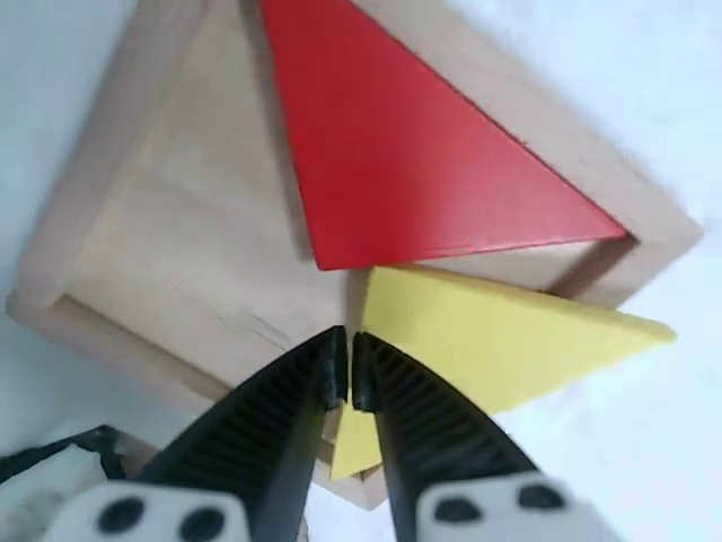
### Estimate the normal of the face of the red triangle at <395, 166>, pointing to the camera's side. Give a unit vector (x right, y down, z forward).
(-0.06, 0.46, -0.89)

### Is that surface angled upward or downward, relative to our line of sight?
down

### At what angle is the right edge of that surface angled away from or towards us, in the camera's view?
0 deg

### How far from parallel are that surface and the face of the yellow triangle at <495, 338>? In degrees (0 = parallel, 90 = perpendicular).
9 deg

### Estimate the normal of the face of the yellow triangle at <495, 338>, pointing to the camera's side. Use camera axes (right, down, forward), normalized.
(-0.20, 0.52, -0.83)

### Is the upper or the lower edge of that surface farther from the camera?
lower

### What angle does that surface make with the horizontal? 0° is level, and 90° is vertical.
9 deg

